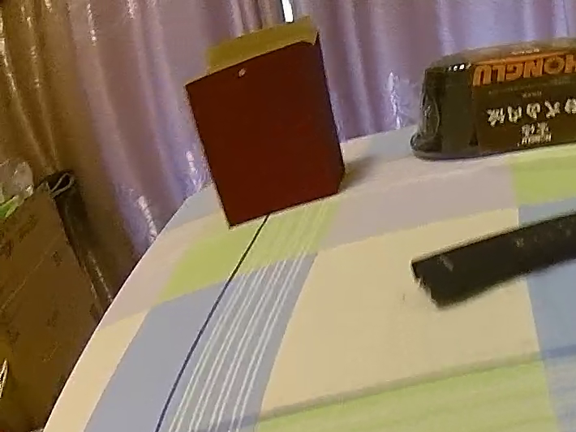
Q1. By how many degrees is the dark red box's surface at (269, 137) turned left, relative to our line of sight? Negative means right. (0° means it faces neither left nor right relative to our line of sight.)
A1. 9

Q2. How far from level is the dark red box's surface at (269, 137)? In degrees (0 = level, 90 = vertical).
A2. 87 deg

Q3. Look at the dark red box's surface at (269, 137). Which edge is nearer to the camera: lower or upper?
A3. The upper edge

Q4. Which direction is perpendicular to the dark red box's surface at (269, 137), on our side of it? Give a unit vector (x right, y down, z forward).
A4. (-0.11, 0.42, -0.90)

